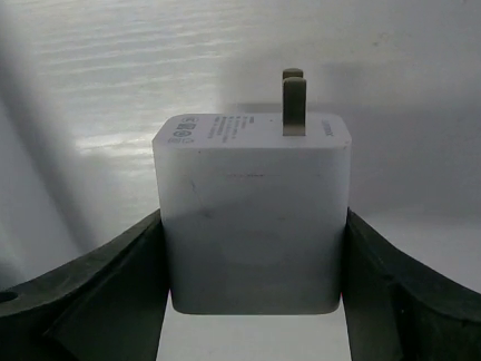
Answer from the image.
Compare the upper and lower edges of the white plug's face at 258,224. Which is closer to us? the upper edge
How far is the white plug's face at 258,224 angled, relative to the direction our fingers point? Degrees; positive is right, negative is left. 1
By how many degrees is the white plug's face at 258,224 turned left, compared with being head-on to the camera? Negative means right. 2
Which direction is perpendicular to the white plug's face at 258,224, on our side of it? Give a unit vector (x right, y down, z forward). [-0.07, 0.39, -0.92]
